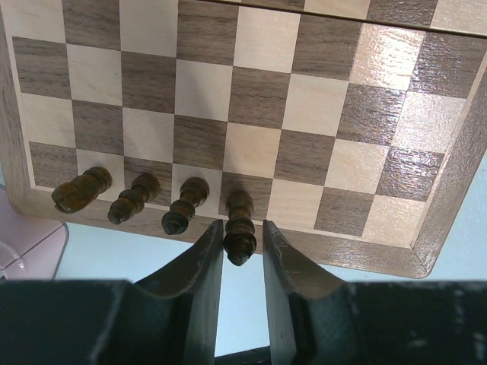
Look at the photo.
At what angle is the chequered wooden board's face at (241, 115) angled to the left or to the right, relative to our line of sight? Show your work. Normal (right, down, forward): x=-0.09, y=0.36, z=-0.93
Result: Left by 6°
